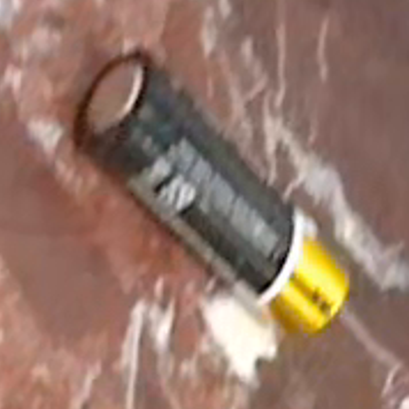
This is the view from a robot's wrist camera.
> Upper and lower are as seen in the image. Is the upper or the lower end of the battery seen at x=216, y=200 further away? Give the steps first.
Ends: upper x=96, y=80; lower x=334, y=318
Axis, lower to upper (right, down, forward): [-0.62, -0.55, -0.56]
Result: The lower end.
